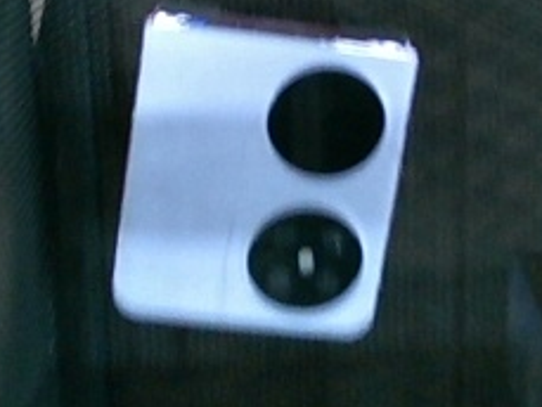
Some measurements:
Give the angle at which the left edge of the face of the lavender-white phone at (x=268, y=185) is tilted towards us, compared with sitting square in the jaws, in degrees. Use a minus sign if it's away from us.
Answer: 3
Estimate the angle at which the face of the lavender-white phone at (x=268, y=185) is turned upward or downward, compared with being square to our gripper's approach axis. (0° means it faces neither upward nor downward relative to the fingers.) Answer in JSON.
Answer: {"direction": "none", "degrees": 0}
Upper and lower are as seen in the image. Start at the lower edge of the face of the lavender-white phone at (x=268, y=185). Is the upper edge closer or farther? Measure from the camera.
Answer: closer
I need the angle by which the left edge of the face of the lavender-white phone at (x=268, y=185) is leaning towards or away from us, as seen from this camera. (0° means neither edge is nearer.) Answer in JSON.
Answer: {"direction": "towards", "degrees": 1}
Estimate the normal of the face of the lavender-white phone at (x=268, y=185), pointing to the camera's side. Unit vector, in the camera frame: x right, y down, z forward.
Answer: [0.02, 0.39, -0.92]
